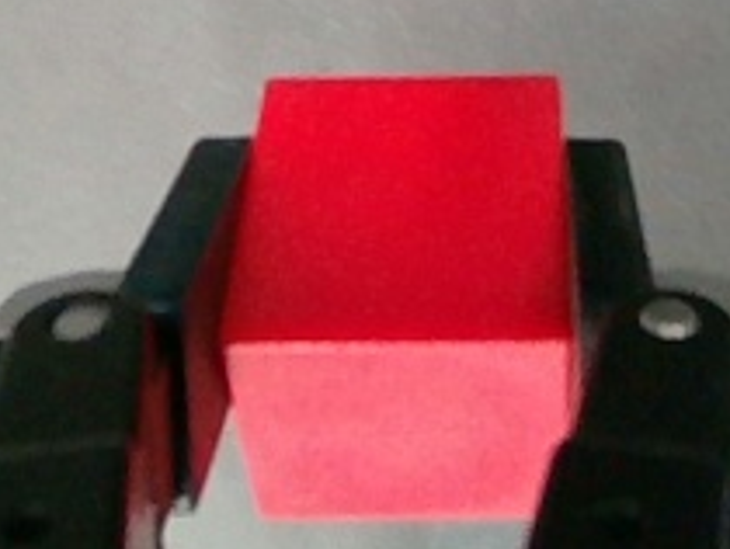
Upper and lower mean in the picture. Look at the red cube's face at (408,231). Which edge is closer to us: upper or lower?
Lower
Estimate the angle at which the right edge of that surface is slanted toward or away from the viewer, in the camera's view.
Toward by 4°
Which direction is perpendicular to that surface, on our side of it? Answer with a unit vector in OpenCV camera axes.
(-0.07, -0.56, -0.83)
